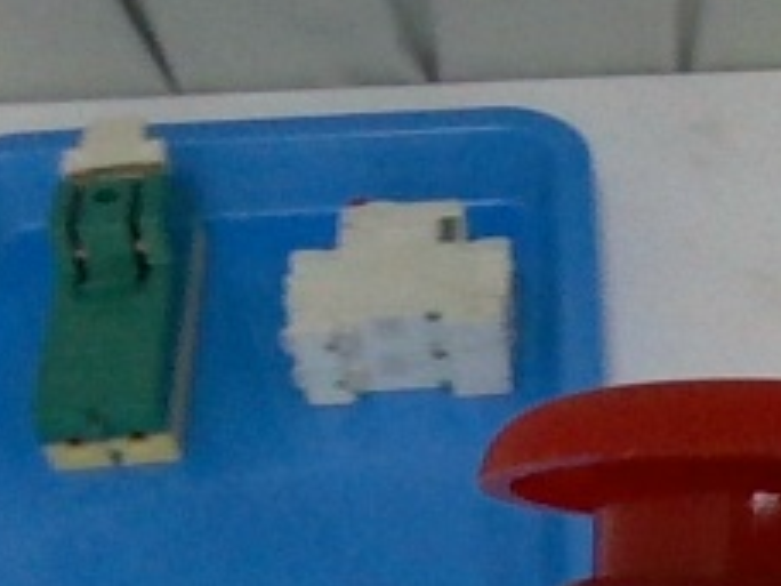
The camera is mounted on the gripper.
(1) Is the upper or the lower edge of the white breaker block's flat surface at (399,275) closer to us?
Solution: the lower edge
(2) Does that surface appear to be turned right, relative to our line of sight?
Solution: no
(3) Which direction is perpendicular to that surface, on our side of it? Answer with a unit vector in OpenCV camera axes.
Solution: x=-0.15, y=-0.74, z=-0.66
